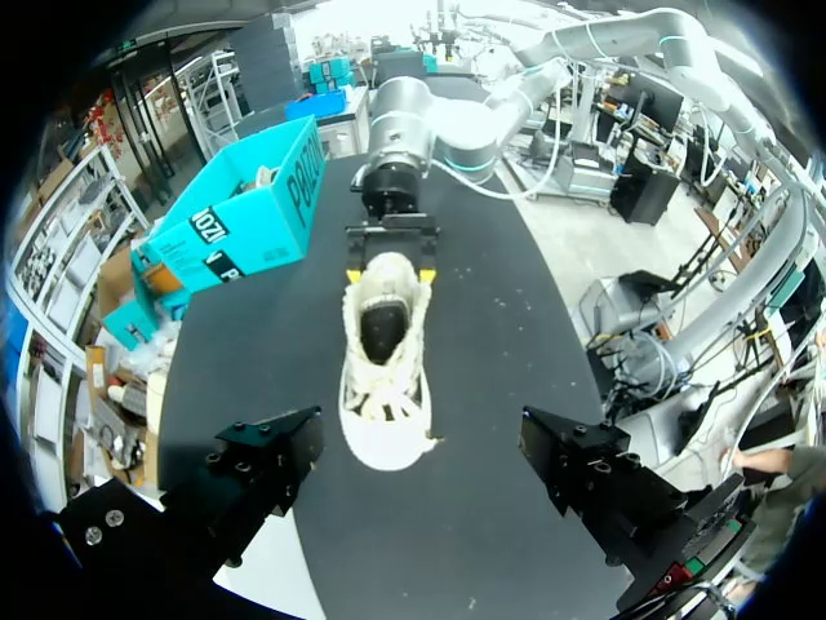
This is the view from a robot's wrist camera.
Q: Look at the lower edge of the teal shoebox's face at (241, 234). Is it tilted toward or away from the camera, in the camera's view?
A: away from the camera
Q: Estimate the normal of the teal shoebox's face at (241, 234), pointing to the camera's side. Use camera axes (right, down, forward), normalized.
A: (0.18, 0.82, -0.55)
